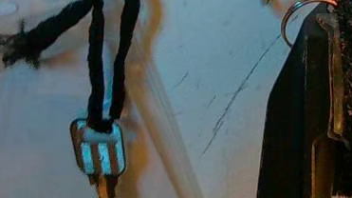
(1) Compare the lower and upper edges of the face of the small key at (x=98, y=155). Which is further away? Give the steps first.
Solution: Normal (right, down, forward): [-0.34, 0.37, -0.86]
Result: The lower edge
